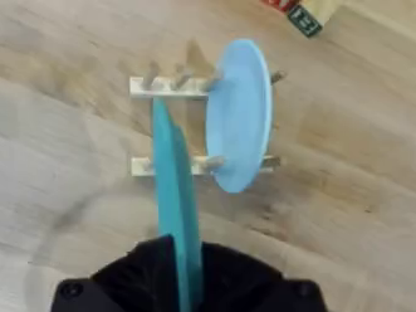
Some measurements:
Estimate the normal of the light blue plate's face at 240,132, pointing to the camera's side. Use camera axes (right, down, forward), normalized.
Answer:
[-0.93, -0.10, -0.36]
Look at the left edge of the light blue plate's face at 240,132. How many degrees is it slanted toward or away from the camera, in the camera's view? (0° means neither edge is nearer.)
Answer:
65° away
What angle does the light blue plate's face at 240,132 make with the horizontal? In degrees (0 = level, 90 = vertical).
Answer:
82°
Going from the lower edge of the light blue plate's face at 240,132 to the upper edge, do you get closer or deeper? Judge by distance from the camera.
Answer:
deeper
